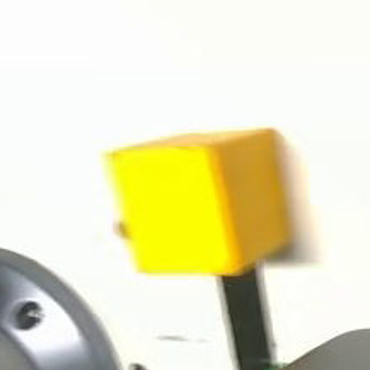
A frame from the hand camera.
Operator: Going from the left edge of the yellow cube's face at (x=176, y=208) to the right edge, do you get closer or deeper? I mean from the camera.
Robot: closer
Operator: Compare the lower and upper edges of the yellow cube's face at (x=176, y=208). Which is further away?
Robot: the lower edge
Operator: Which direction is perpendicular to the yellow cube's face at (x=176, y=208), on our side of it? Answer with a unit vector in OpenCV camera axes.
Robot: (-0.57, 0.23, -0.79)
